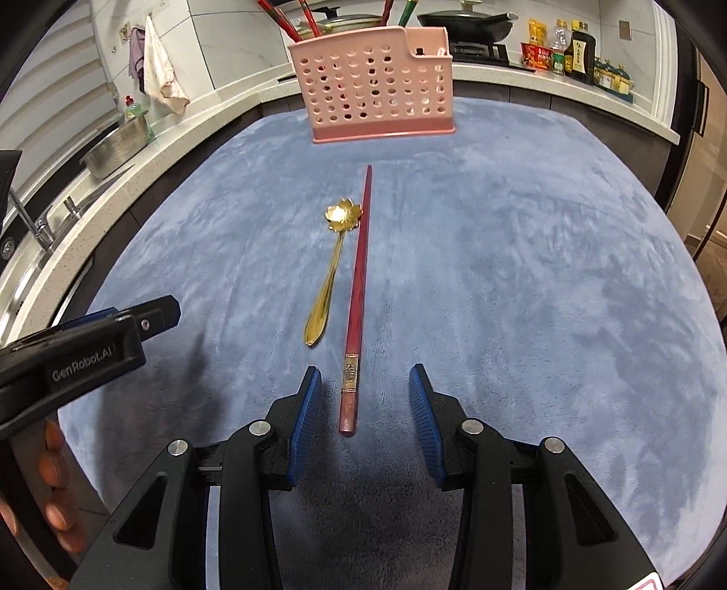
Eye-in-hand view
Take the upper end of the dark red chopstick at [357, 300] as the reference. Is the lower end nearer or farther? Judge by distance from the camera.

Nearer.

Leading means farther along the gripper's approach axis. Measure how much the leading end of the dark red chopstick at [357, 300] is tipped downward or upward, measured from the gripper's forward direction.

Upward by 39 deg.

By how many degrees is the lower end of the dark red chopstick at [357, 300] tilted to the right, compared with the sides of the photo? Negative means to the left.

-5

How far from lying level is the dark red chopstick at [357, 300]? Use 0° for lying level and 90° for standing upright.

1 deg.

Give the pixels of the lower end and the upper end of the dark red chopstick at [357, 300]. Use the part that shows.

[346, 436] and [370, 164]

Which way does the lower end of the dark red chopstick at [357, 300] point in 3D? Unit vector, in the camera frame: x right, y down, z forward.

(-0.06, 0.79, -0.62)

